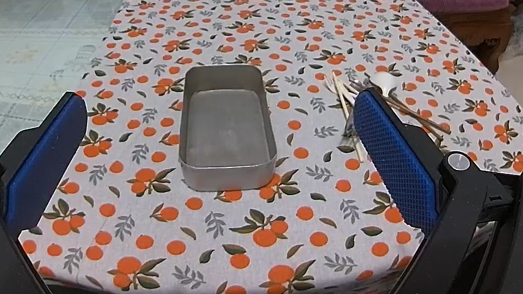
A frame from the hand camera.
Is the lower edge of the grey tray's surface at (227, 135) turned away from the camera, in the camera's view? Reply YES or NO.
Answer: NO
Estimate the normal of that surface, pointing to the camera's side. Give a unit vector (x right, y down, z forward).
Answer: x=0.04, y=-0.63, z=-0.78
